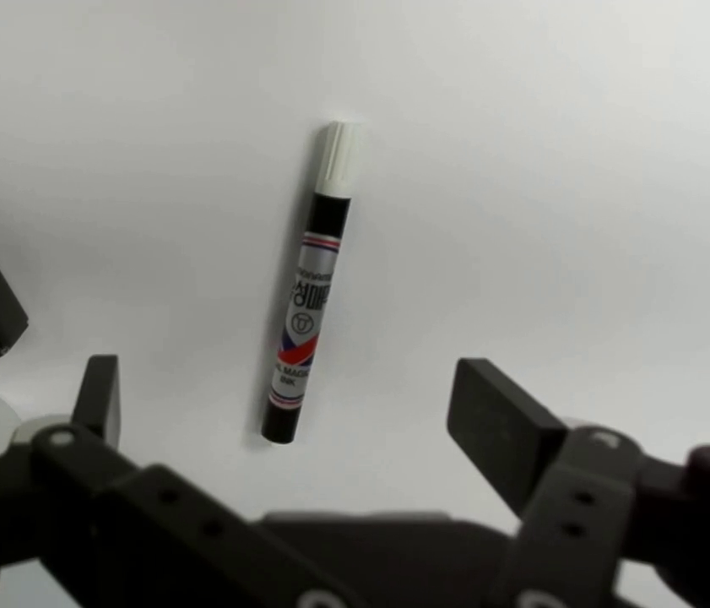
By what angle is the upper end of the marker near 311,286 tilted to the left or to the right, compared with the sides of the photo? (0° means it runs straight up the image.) 13 degrees to the right.
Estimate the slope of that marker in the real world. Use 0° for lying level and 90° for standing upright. 1 degree.
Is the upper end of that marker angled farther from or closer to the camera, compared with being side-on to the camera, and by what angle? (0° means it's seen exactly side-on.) 17 degrees closer to the camera.
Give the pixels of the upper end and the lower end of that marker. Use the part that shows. 349,123 and 275,442
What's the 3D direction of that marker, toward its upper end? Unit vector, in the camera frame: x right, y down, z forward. x=0.23, y=-0.93, z=-0.29
